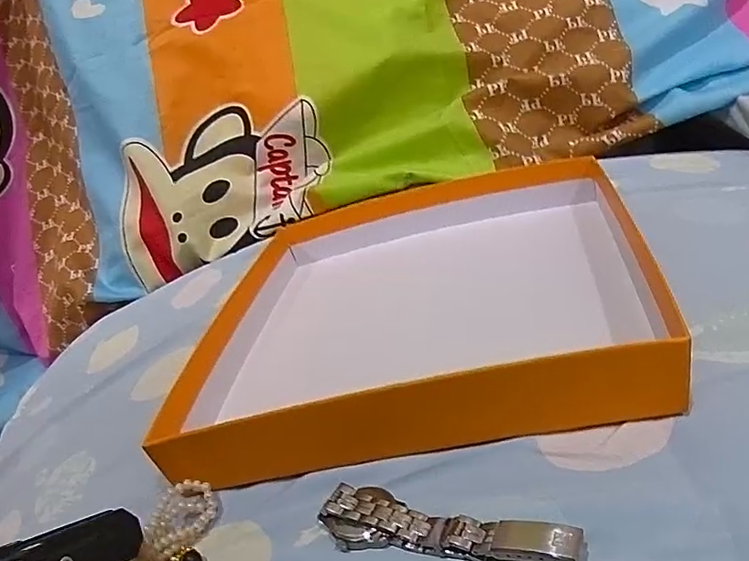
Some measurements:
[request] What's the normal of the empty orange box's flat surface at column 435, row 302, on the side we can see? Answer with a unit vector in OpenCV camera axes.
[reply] [-0.33, -0.85, -0.42]
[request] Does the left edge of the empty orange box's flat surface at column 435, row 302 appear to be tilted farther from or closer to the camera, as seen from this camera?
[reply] farther from the camera
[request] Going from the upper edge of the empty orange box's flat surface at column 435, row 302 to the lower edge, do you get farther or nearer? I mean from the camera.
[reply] nearer
